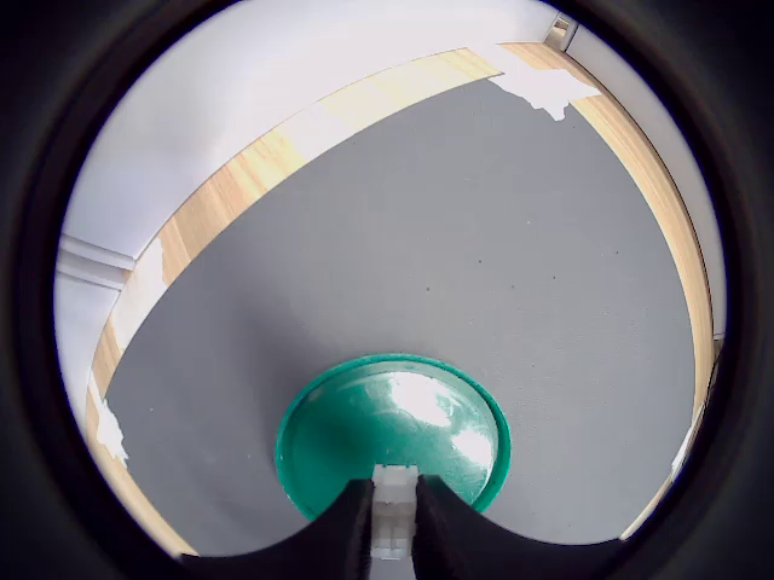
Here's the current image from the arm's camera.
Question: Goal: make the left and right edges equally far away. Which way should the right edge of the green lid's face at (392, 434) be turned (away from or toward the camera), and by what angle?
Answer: turn it 2° toward the camera

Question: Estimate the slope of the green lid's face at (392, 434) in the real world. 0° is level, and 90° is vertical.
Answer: 1°

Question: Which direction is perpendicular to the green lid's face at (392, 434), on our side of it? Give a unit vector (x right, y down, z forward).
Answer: (0.02, -0.13, -0.99)

